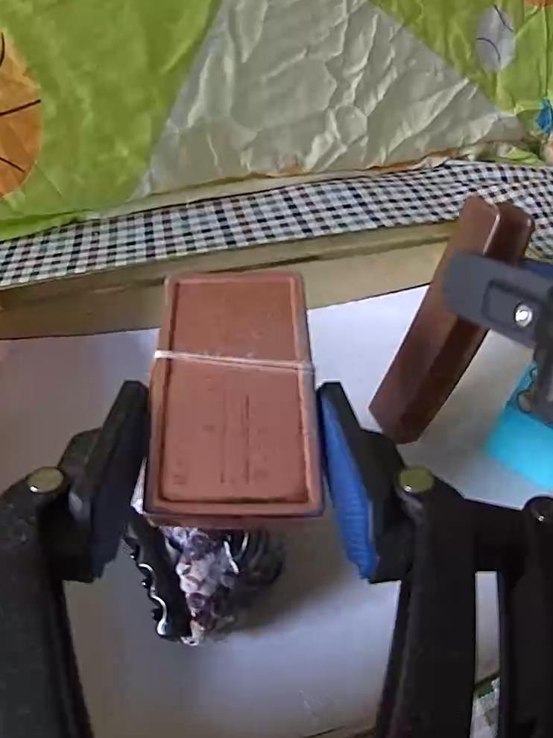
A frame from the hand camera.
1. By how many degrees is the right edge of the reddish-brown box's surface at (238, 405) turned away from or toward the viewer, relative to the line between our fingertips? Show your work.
Normal (right, down, forward): [0.06, -0.48, -0.88]
Line between the fingertips: [0.99, -0.01, 0.11]
Result: 2° toward
